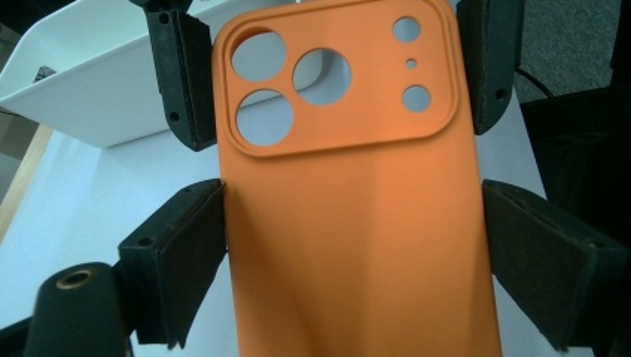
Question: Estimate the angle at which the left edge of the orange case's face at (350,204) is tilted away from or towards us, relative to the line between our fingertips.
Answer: Away by 5°

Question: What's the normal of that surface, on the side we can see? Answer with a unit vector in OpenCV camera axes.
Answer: x=-0.09, y=-0.05, z=-0.99

